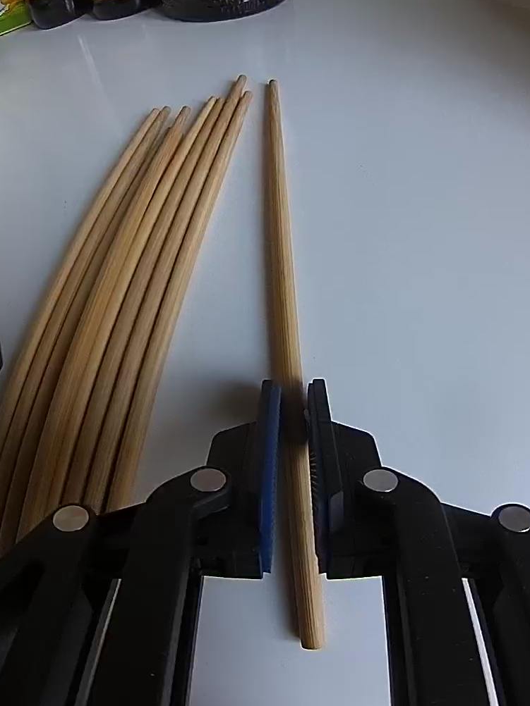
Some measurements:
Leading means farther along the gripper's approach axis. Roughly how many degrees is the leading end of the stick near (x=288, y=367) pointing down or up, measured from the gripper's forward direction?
Up by 47°
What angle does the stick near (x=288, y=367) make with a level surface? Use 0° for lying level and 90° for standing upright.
1°
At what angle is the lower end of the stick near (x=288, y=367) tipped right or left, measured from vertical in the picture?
Right by 4°
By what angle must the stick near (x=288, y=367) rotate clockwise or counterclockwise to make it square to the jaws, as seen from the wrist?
Turn it clockwise by 5°
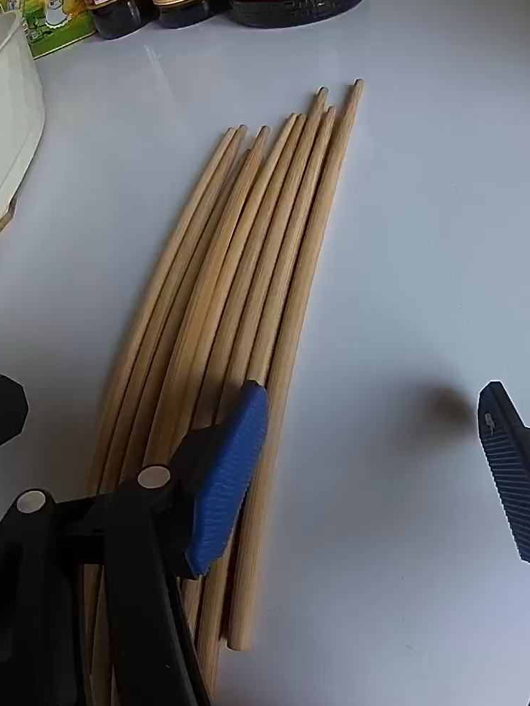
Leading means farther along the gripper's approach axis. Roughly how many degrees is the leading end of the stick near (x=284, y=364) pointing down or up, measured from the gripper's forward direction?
Up by 47°
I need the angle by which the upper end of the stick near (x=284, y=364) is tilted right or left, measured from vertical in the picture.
Right by 12°
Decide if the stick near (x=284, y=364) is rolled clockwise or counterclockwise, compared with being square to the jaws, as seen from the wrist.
Clockwise
